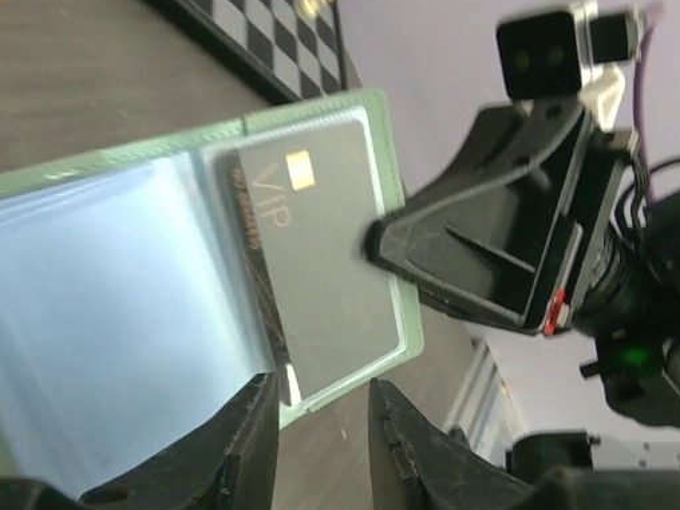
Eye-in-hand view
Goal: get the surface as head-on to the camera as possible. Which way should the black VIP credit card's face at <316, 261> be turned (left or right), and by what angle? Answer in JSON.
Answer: {"turn": "left", "degrees": 33}
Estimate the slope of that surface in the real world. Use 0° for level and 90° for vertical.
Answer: 35 degrees
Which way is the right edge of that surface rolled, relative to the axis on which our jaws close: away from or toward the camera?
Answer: away
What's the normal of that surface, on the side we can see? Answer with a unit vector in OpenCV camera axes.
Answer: x=0.58, y=0.11, z=-0.81
